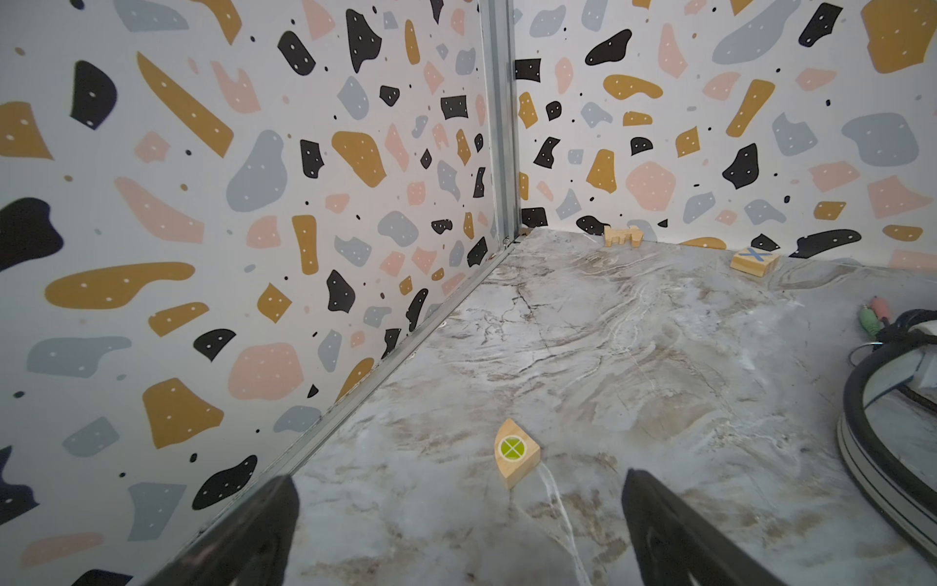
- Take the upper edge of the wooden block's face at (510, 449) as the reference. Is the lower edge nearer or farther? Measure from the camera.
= Nearer.
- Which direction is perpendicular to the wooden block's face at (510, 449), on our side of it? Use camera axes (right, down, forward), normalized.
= x=-0.17, y=-0.83, z=-0.53
